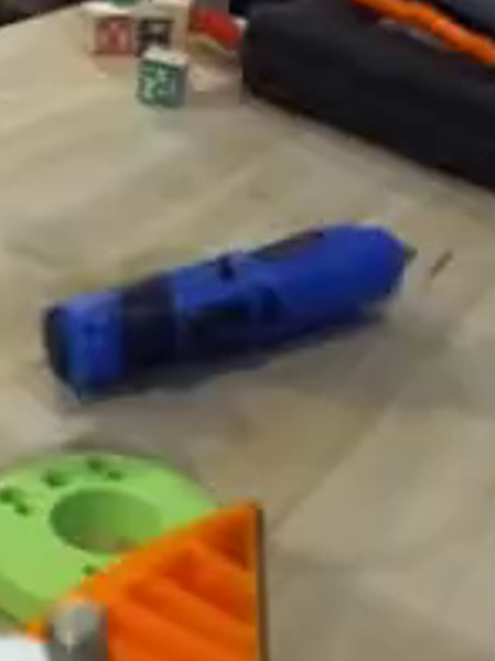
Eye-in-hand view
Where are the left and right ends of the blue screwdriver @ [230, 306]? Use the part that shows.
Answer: [49, 362] and [412, 249]
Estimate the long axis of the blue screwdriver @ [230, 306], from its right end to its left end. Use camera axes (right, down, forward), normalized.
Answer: [-0.74, 0.24, -0.62]
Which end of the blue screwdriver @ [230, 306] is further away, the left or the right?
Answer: the right end
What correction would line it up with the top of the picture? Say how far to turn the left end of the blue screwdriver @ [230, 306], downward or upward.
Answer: turn it 17° upward
